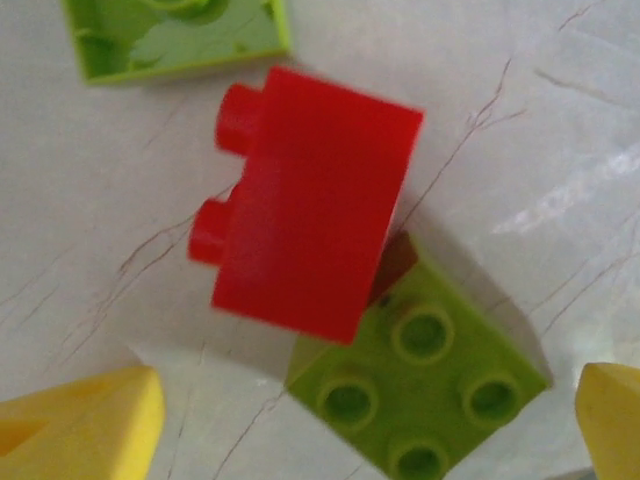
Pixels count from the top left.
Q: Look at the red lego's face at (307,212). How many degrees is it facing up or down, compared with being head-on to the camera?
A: 11 degrees down
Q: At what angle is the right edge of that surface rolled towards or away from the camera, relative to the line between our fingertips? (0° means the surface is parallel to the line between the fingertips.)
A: 2 degrees away
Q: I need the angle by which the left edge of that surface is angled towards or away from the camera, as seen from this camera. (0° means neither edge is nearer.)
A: 6 degrees away
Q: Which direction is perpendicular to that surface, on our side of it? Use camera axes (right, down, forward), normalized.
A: x=-0.07, y=0.26, z=-0.96
